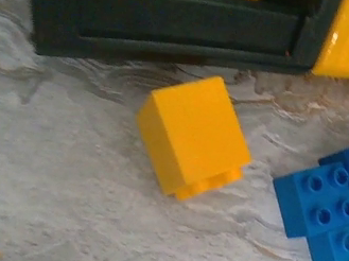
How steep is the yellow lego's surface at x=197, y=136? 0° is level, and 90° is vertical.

1°

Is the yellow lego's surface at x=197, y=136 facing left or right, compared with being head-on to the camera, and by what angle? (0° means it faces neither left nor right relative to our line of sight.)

20° right

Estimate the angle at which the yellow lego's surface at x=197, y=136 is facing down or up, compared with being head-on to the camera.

16° up

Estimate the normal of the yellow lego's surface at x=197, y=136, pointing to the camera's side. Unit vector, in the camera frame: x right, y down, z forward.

(0.29, -0.28, -0.92)

